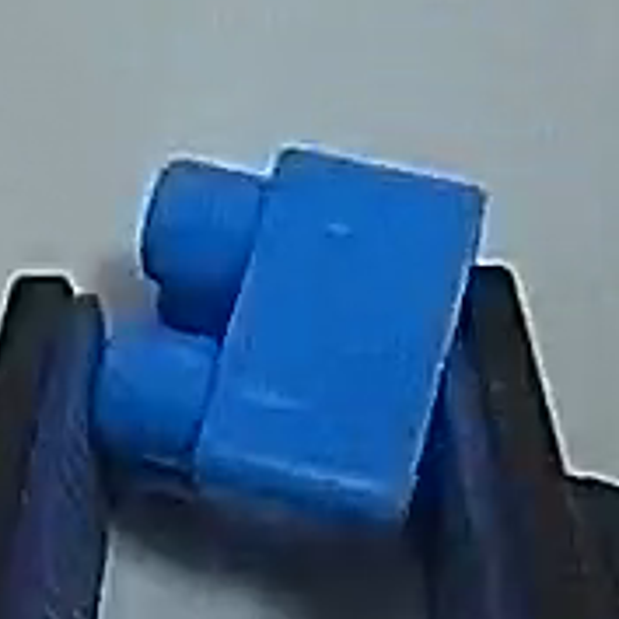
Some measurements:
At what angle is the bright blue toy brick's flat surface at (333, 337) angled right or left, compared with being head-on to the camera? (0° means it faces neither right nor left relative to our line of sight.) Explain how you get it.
Normal (right, down, forward): [-0.03, -0.40, -0.92]
Result: 1° left.
